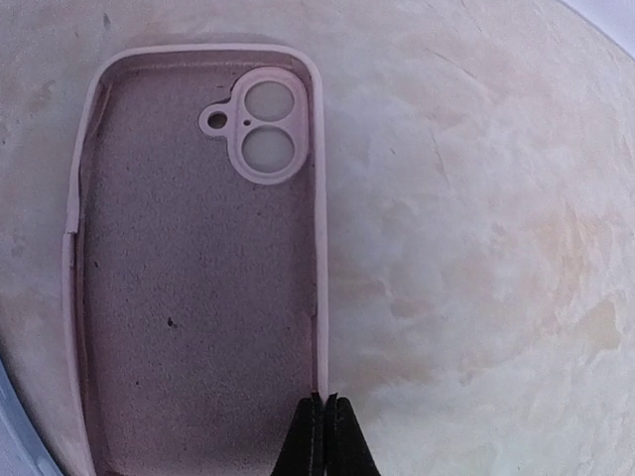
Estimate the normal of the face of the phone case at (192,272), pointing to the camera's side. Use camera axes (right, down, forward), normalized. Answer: [0.15, -0.11, -0.98]
